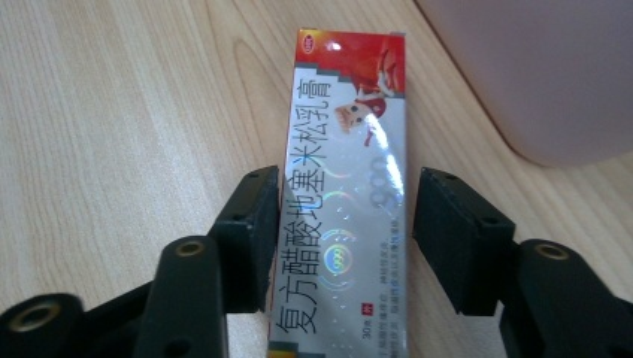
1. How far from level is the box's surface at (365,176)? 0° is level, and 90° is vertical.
1 degree
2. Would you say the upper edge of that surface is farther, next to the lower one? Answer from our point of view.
Yes
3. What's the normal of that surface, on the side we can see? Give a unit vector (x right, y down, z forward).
(0.02, -0.25, -0.97)
